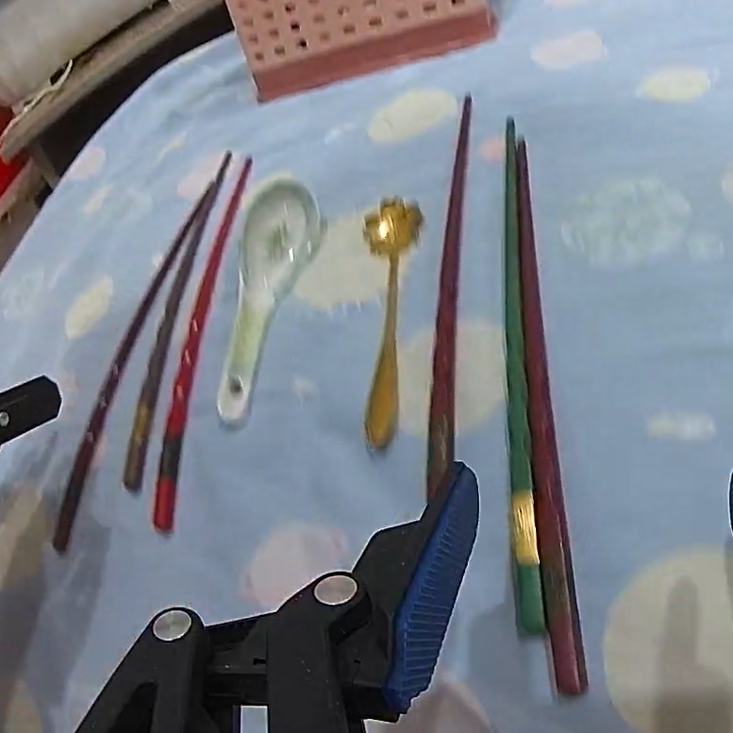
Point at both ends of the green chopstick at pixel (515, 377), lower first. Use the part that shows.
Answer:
(532, 634) and (510, 119)
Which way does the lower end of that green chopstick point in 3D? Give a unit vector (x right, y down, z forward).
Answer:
(-0.12, 0.81, -0.58)
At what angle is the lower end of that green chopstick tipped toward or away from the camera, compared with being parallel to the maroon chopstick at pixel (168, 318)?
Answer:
0 deg
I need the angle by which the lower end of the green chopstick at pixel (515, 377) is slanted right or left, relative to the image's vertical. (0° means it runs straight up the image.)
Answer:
2 deg right
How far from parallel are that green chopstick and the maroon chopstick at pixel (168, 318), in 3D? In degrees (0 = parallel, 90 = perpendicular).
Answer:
7 deg
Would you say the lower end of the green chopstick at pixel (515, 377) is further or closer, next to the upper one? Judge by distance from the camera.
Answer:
closer
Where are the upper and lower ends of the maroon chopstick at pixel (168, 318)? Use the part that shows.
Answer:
(230, 152) and (131, 491)
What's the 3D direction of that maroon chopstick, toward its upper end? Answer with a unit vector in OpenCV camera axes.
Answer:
(0.01, -0.79, 0.61)
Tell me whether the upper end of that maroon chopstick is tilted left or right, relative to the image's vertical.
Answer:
right
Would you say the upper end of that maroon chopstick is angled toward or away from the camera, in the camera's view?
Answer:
away
